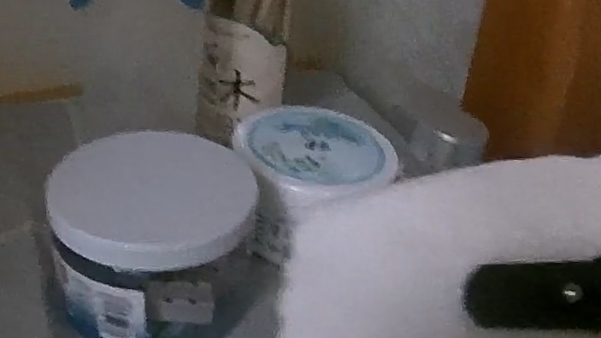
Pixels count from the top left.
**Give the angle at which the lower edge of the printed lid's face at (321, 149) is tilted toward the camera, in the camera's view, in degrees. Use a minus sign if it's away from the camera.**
59

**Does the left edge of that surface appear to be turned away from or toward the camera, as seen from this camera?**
Toward.

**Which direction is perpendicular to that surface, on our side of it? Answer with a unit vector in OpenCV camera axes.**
x=0.14, y=-0.83, z=-0.54

